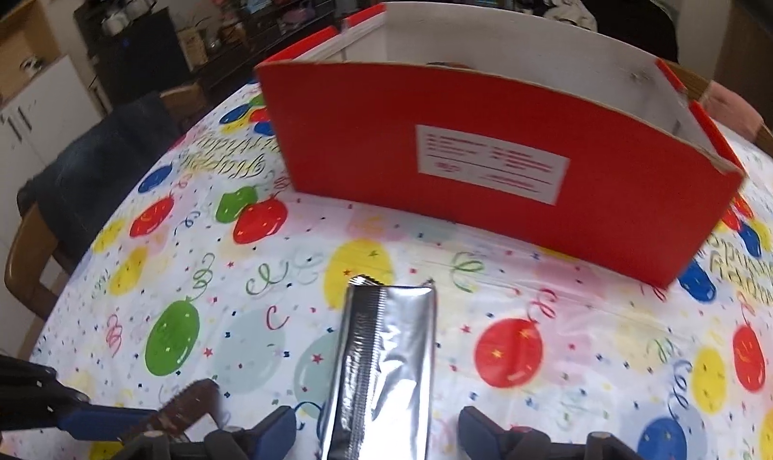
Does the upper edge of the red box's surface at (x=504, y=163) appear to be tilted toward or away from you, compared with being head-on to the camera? toward
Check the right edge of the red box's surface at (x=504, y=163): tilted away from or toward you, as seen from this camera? toward
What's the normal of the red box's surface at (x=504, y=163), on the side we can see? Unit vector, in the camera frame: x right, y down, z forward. (-0.36, 0.73, -0.59)
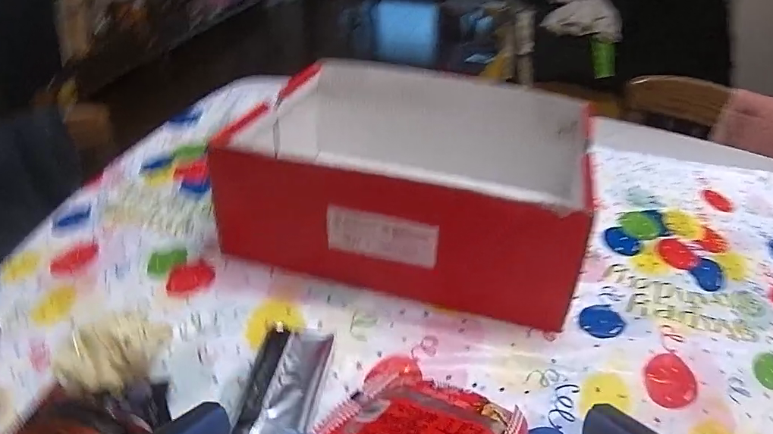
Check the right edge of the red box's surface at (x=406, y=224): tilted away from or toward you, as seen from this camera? toward
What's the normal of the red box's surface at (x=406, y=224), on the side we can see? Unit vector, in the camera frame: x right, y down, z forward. (-0.30, 0.55, -0.78)
